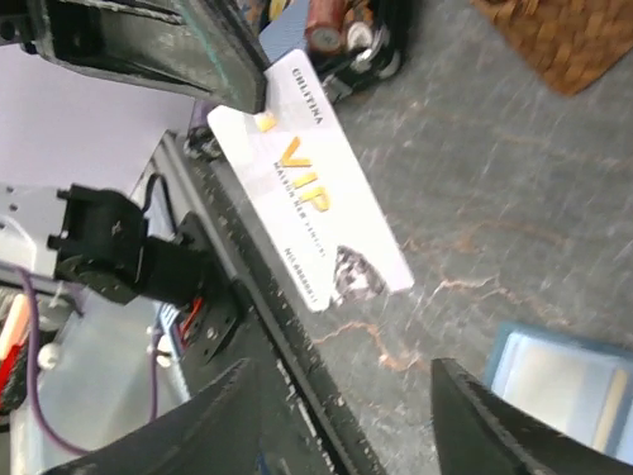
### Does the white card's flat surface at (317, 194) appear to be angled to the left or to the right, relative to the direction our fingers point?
Left.

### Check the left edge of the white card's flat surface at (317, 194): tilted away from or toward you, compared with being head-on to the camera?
Away.

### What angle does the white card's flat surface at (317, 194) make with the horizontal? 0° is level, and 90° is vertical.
43°.

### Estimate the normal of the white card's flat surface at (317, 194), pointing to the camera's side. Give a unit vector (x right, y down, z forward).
[-0.48, 0.32, -0.82]

